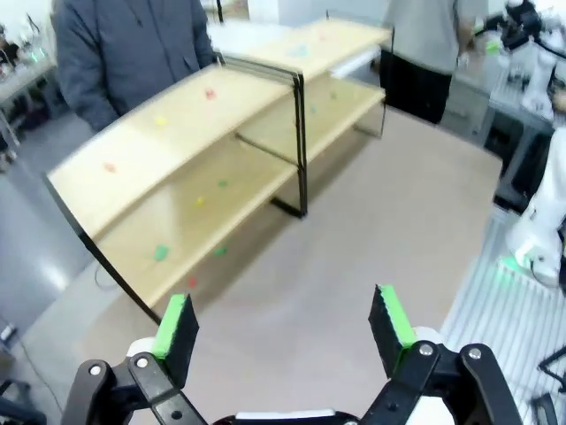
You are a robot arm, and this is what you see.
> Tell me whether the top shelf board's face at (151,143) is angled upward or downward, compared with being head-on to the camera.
Upward.
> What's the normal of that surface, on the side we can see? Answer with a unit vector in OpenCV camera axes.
x=-0.06, y=-0.64, z=-0.76
